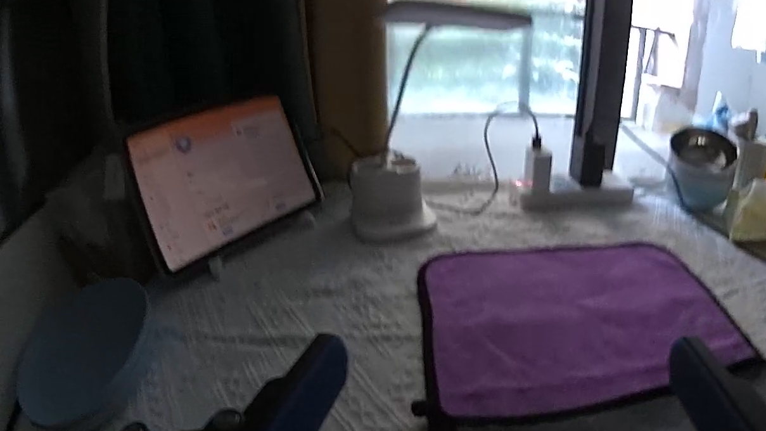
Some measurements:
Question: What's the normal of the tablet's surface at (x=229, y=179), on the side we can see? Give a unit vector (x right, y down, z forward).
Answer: x=0.62, y=-0.20, z=-0.76

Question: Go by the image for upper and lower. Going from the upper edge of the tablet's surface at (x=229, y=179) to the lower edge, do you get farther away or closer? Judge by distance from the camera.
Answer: Closer

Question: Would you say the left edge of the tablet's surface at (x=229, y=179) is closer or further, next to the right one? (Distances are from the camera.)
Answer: Closer

